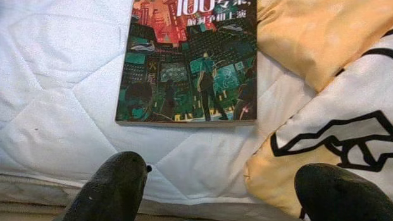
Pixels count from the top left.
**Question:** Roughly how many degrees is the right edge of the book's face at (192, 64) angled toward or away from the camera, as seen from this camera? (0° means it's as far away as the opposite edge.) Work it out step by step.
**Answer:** Normal (right, down, forward): [-0.22, -0.35, -0.91]
Result: toward by 16 degrees

